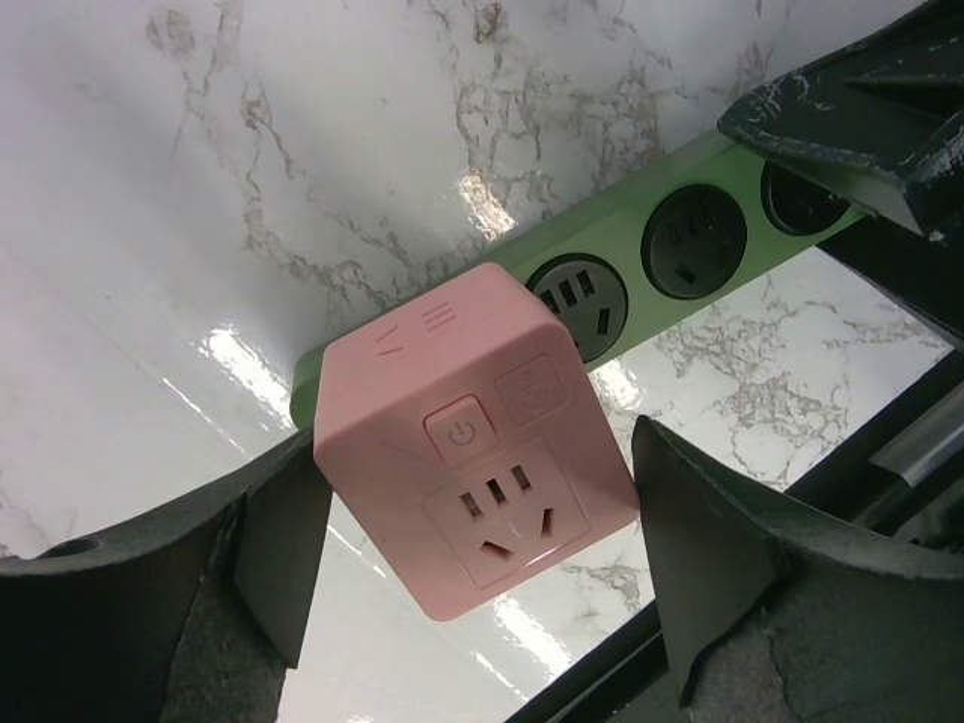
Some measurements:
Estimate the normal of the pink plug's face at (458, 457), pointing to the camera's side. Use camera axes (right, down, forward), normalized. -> [0.17, 0.30, -0.94]
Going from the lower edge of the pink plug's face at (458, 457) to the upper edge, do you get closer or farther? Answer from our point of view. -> Closer
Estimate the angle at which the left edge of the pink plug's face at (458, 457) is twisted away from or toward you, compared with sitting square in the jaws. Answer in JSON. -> {"direction": "toward", "degrees": 11}
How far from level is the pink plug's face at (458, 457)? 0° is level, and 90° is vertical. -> 3°
